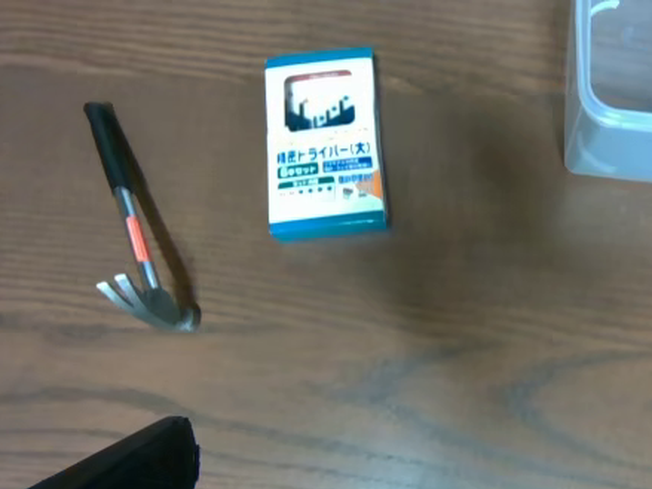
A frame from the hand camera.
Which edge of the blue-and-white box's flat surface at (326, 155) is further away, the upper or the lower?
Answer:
The upper edge.
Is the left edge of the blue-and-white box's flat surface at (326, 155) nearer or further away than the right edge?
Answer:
Further away.
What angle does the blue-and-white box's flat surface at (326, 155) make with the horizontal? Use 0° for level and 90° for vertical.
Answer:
2°.
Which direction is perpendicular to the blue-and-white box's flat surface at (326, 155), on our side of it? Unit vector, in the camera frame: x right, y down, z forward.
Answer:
[-0.29, -0.29, -0.91]
